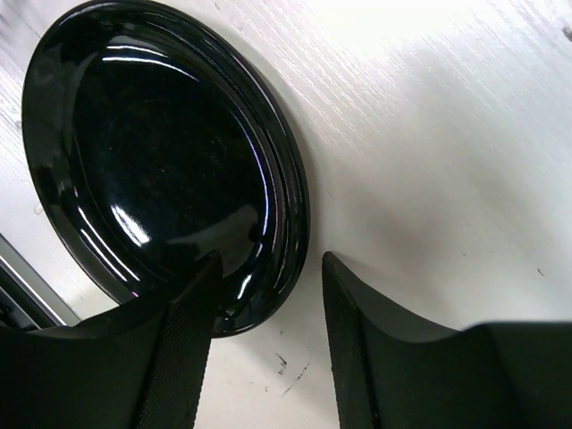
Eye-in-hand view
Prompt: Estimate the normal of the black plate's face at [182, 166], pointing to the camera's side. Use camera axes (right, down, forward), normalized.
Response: (-0.38, 0.39, -0.84)

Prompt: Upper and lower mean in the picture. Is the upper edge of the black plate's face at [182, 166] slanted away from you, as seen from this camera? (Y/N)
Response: N

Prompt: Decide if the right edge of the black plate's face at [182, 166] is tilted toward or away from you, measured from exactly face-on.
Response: Toward

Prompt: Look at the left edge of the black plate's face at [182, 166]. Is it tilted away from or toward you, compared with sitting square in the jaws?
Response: Away

